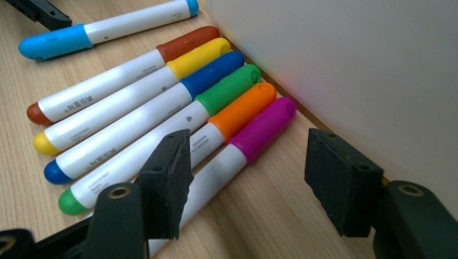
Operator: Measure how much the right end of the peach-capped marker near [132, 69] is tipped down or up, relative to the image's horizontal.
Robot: up by 27°
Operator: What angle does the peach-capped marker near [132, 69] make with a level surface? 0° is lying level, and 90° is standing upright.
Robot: 2°
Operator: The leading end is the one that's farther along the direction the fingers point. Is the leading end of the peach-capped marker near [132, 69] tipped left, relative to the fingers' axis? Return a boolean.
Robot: false
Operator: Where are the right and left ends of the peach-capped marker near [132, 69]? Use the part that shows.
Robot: [217, 27] and [31, 120]
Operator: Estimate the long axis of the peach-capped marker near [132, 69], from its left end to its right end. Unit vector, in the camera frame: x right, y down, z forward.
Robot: [0.83, -0.51, 0.22]
